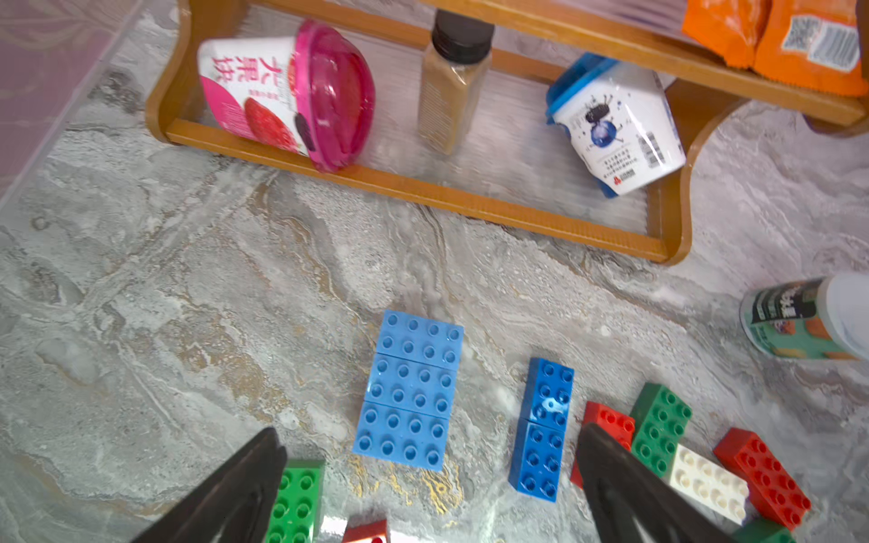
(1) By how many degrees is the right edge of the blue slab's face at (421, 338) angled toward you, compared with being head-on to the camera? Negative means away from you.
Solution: -4
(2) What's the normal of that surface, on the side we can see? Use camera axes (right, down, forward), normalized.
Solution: x=0.12, y=-0.26, z=-0.96
